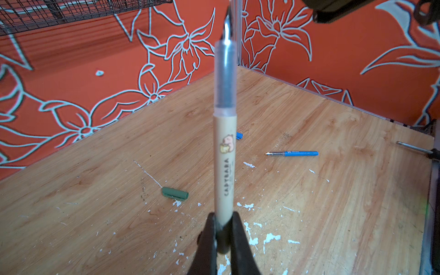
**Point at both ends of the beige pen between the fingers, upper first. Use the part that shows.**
(225, 6) and (223, 253)

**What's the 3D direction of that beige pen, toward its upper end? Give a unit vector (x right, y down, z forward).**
(0.00, -0.96, -0.28)

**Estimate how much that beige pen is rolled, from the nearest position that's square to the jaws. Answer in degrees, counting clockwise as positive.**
0

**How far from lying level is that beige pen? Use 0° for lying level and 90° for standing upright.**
60 deg

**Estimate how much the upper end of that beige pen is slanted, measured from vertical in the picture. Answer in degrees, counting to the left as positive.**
0

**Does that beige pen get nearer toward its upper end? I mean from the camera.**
Yes

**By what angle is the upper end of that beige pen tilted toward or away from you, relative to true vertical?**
Away by 30 deg

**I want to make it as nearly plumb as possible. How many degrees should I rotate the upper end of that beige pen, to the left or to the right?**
Turn it left by 6 deg

